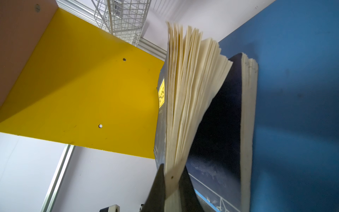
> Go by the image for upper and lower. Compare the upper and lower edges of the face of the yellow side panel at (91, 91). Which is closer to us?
Lower.
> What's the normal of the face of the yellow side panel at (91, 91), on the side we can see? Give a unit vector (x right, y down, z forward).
(0.40, -0.10, -0.91)
